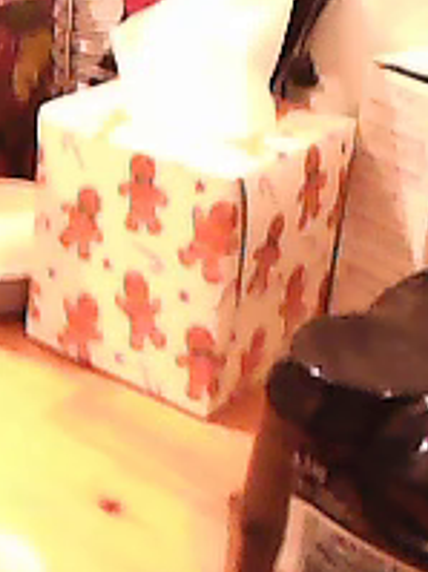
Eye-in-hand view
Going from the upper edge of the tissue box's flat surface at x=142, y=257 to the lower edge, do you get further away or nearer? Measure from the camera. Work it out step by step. Normal (right, down, forward): (-0.54, 0.34, -0.77)
Result: Further away
